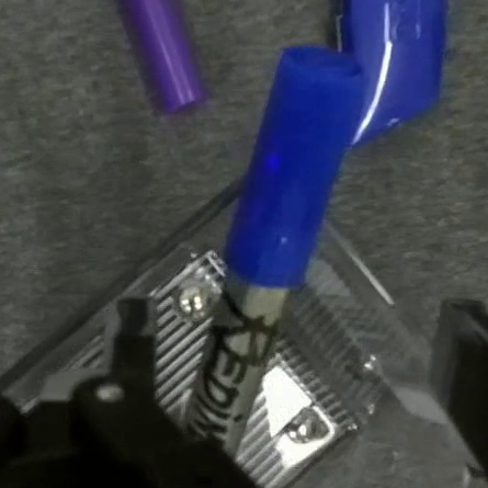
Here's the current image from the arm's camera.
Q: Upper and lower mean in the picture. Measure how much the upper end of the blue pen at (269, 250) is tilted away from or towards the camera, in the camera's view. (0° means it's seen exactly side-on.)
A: Towards by 37 degrees
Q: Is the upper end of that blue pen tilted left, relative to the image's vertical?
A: No
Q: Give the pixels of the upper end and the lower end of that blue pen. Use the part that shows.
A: (330, 50) and (209, 445)
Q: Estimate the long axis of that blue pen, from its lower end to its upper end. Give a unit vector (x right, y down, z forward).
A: (0.22, -0.80, -0.56)
